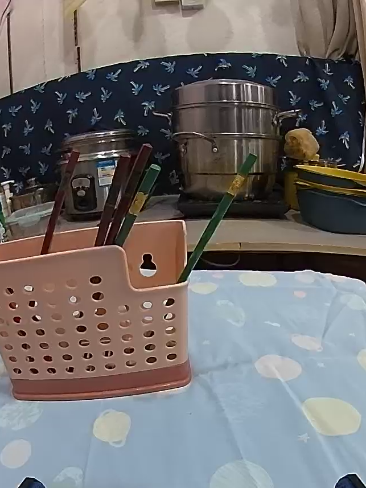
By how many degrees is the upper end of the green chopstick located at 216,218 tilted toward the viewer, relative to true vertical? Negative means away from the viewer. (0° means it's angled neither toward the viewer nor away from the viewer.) -7
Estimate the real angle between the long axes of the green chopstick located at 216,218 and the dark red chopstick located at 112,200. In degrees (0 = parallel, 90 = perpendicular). 15 degrees.
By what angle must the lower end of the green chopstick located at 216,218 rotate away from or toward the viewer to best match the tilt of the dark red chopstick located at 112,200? Turn it away from the viewer by 15 degrees.
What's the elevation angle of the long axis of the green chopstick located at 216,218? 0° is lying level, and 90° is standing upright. 60 degrees.
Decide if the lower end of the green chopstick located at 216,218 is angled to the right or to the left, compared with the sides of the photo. To the left.
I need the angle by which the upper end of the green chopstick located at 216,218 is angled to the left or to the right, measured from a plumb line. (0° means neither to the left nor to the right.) To the right by 29 degrees.
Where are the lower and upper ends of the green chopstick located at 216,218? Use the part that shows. 180,284 and 254,154
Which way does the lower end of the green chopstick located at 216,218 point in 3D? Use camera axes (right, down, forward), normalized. (-0.45, 0.87, 0.19)
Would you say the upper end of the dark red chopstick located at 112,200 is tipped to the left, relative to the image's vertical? No.
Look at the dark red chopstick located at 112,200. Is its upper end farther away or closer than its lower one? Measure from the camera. Closer.
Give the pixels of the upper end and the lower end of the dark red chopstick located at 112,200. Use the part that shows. 127,154 and 98,246
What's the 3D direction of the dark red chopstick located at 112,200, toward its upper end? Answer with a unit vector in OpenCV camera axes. (0.36, -0.82, -0.44)
